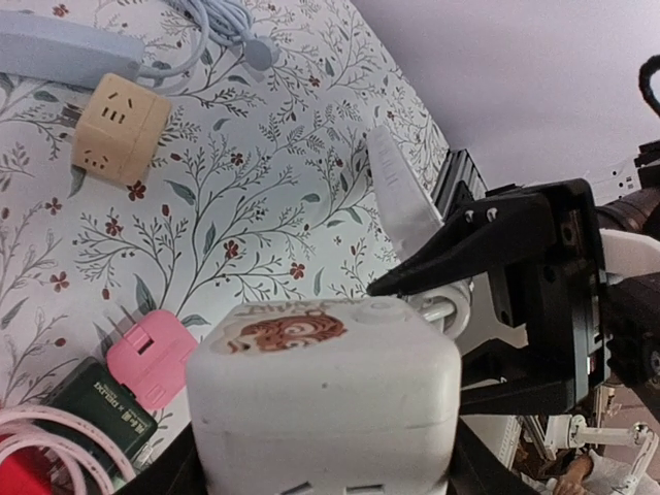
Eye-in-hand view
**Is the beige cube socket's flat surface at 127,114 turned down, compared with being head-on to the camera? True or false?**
false

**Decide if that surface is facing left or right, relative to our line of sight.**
right

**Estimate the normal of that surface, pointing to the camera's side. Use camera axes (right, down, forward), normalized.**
(0.67, -0.19, -0.72)

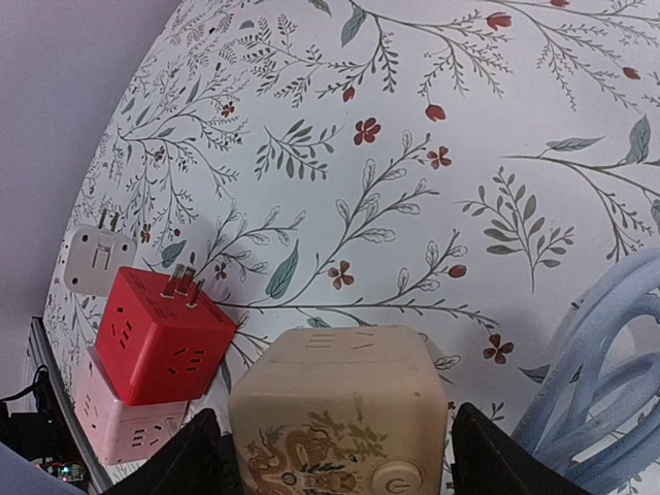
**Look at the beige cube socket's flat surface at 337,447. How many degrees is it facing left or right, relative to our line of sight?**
left by 5 deg

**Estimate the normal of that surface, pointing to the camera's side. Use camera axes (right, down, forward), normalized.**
(-0.10, -0.06, -0.99)

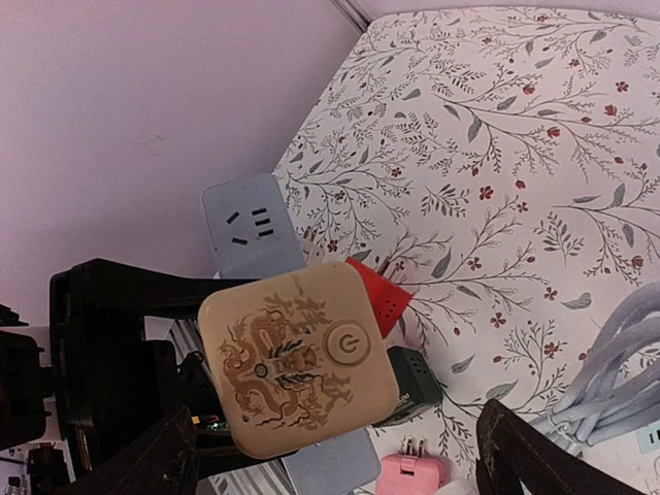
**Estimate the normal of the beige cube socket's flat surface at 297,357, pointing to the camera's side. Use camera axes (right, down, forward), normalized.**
(0.14, -0.29, -0.95)

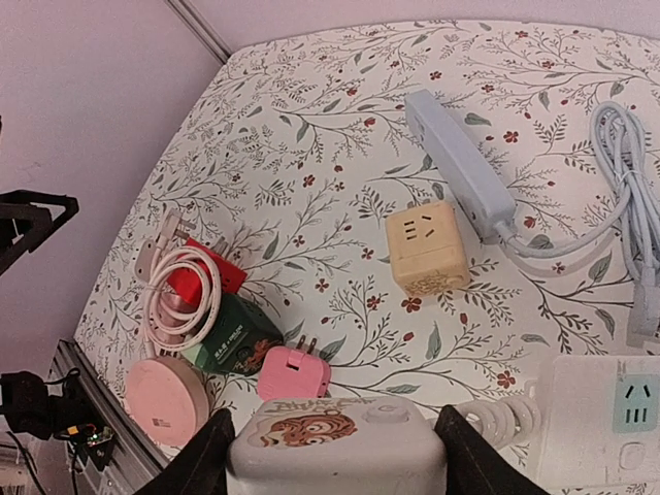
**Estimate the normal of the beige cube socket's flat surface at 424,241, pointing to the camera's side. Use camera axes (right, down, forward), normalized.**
(-0.44, -0.40, -0.81)

